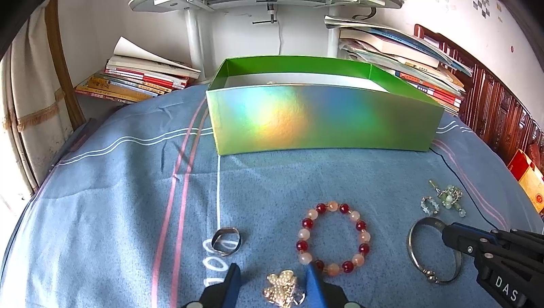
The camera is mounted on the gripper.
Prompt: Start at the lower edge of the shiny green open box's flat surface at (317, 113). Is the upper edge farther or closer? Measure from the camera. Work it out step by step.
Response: Normal (right, down, forward): [0.11, 0.58, -0.81]
Result: Closer

